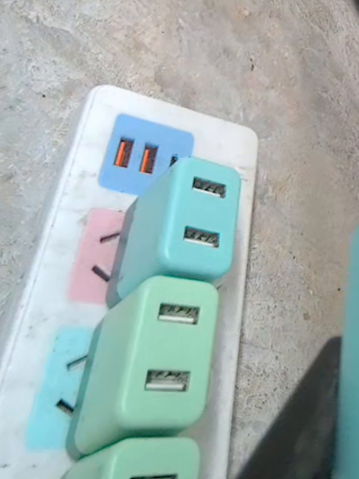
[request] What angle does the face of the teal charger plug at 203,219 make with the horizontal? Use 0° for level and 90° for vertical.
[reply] 1 deg
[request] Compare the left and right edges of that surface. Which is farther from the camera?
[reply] Right
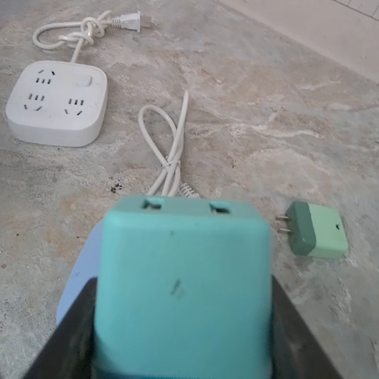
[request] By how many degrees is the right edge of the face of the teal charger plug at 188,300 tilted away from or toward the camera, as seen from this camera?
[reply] Away by 2 deg
